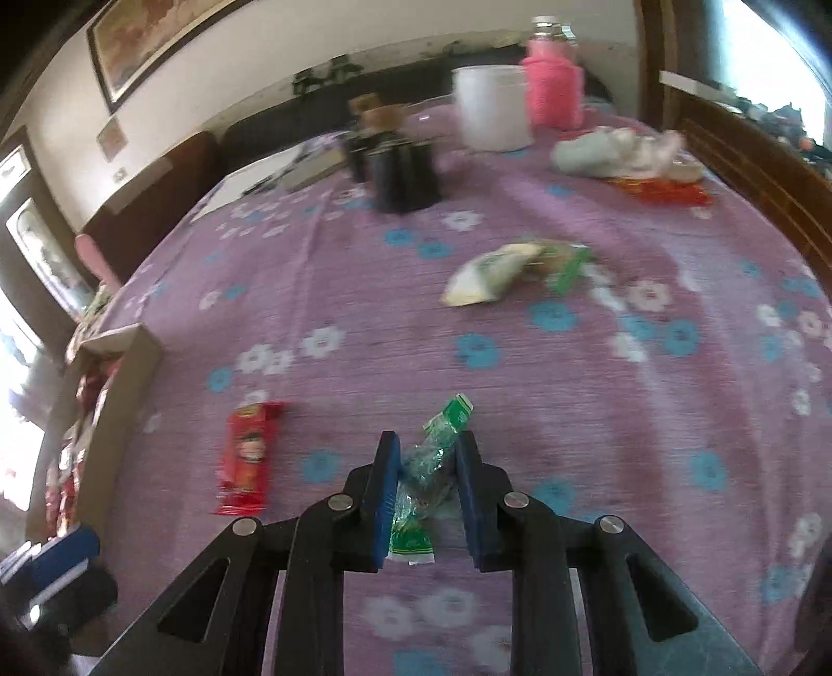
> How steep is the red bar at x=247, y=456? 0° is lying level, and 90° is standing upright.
2 degrees
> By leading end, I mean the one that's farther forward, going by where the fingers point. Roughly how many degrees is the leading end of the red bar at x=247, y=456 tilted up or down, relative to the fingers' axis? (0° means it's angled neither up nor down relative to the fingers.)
up by 43 degrees
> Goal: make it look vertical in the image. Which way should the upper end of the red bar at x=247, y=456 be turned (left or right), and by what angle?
turn it left by 11 degrees
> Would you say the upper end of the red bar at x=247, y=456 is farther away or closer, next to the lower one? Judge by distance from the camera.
farther away
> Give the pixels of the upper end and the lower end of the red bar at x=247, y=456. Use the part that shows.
x=261, y=394 and x=237, y=520
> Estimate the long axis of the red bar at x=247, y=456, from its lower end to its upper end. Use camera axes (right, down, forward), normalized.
[0.04, -0.81, 0.58]
